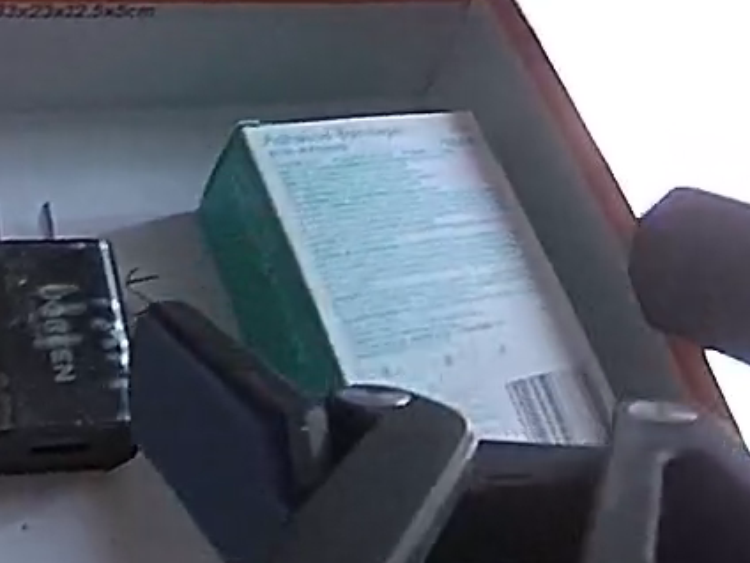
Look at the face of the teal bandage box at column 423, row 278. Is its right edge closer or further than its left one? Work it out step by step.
Normal (right, down, forward): [0.45, -0.55, -0.70]
Result: Further.
